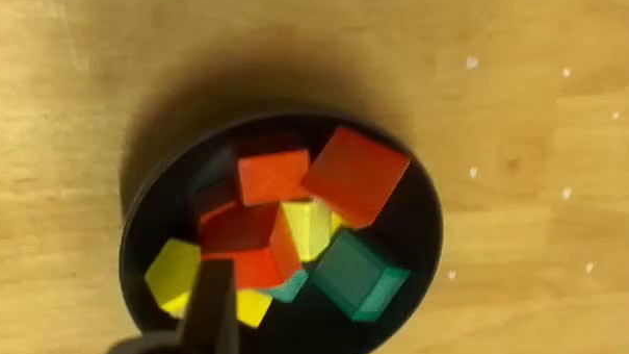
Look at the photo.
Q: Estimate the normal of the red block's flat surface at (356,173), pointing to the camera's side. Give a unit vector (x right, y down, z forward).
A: x=-0.29, y=-0.41, z=-0.87
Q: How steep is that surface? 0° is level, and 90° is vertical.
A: 59 deg
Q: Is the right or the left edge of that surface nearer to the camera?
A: the right edge
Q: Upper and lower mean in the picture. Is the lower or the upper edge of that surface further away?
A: the upper edge
